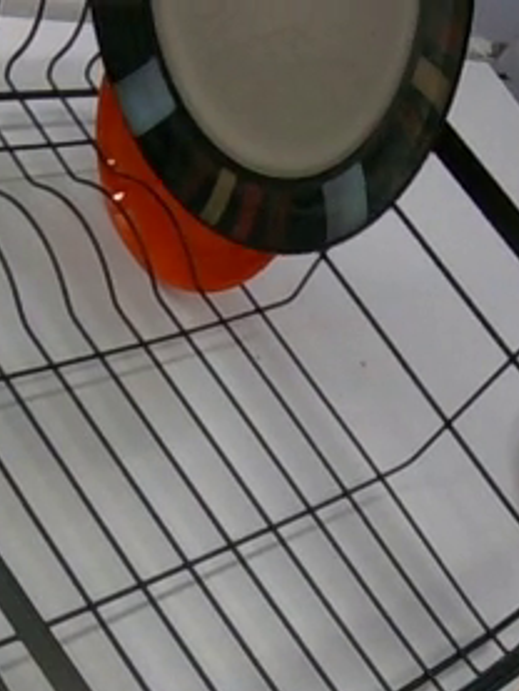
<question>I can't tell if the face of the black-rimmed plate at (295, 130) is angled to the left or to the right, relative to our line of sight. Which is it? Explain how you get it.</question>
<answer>Normal (right, down, forward): x=-0.55, y=0.27, z=-0.79
Result: Left</answer>
